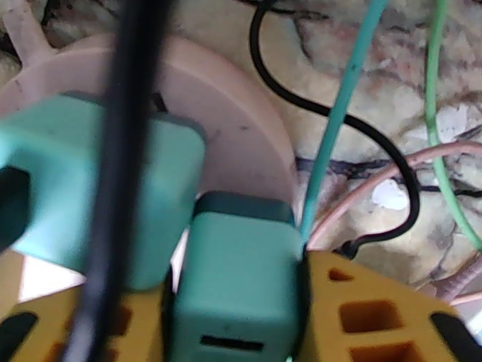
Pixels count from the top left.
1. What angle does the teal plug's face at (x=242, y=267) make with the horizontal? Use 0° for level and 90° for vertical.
84°
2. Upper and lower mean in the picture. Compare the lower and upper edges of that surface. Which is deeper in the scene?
the upper edge
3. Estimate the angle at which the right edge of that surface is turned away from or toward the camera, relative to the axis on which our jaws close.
9° away from the camera
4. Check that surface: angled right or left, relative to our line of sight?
right
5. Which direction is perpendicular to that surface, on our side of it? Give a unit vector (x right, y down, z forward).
[0.16, -0.82, -0.56]
